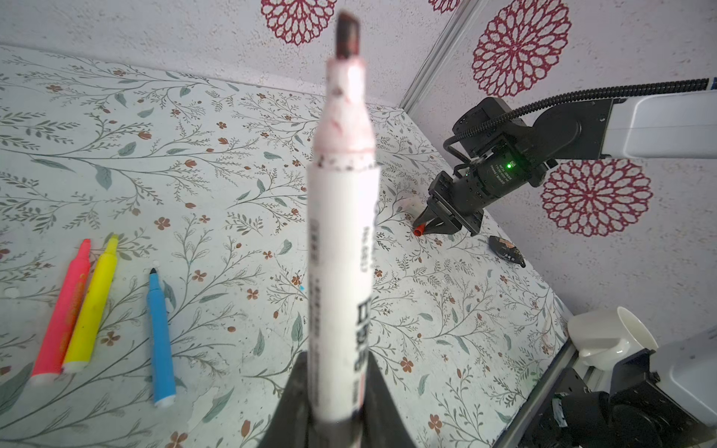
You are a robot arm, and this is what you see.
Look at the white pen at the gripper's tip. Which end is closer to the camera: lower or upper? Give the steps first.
Ends: upper (346,12); lower (335,423)
Axis, lower to upper (right, down, forward): (0.05, -0.97, -0.24)
Result: the upper end
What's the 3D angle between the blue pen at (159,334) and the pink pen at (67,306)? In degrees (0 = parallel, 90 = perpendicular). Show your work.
Ends: lower (167,407); upper (153,268)
Axis, upper to lower (right, down, forward): (0.45, 0.80, -0.40)
Other ends: upper (88,239); lower (43,384)
Other axis, lower to upper: (-0.30, -0.80, 0.52)
Result: 11°
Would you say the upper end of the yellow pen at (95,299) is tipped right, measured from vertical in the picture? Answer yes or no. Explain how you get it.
Ends: upper (116,235); lower (71,373)
Result: yes
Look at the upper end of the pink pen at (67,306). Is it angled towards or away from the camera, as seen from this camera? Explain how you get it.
Ends: upper (88,239); lower (43,384)
Axis, lower to upper (right, down, forward): (-0.30, -0.80, 0.52)
Result: away from the camera
